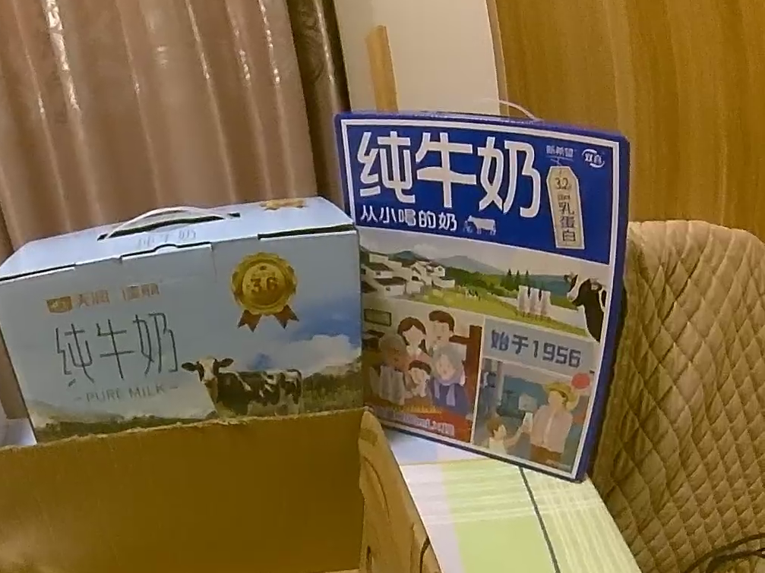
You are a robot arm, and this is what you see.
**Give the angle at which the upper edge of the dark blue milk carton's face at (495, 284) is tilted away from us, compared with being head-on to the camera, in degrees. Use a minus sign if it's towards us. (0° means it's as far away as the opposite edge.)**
-17

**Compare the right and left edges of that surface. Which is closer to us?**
the right edge

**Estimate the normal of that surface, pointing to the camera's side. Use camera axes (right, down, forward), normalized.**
x=-0.36, y=0.30, z=-0.88

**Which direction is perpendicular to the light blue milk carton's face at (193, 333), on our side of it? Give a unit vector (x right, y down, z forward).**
x=0.28, y=0.31, z=-0.91

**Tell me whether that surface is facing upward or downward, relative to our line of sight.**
downward

